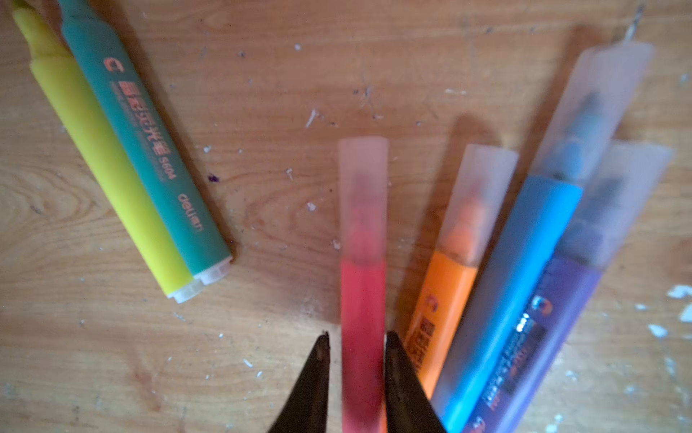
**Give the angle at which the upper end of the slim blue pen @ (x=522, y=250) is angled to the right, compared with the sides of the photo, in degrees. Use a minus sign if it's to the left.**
26

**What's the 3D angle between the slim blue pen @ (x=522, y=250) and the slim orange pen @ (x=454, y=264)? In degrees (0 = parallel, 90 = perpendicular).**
5°

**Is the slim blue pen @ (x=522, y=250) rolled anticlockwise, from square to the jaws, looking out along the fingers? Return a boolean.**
false

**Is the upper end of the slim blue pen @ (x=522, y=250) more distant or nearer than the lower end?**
nearer

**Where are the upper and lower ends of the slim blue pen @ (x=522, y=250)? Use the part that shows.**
(x=621, y=42) and (x=439, y=423)

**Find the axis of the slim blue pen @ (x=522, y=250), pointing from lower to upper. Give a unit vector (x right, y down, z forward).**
[0.30, -0.92, -0.25]

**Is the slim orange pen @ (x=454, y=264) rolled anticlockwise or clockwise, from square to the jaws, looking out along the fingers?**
clockwise

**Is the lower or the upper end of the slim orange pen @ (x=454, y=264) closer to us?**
upper

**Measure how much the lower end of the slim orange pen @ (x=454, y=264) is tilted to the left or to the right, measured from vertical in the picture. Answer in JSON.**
{"direction": "left", "degrees": 18}

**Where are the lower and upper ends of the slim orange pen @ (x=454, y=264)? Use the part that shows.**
(x=415, y=389) and (x=492, y=146)

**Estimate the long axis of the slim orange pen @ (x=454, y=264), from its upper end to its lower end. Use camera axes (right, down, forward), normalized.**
[-0.24, 0.95, 0.20]

